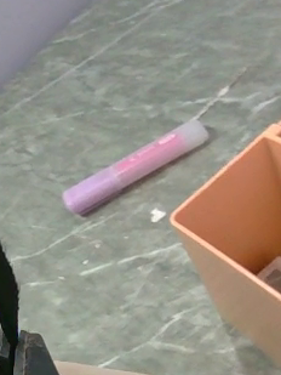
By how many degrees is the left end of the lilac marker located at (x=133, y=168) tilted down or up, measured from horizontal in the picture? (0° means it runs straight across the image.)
down by 31 degrees

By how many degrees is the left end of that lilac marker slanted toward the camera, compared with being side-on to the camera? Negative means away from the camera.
5

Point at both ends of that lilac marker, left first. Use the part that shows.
(x=66, y=208) and (x=204, y=126)

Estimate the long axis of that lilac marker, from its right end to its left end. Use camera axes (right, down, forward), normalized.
x=-0.86, y=0.50, z=-0.08

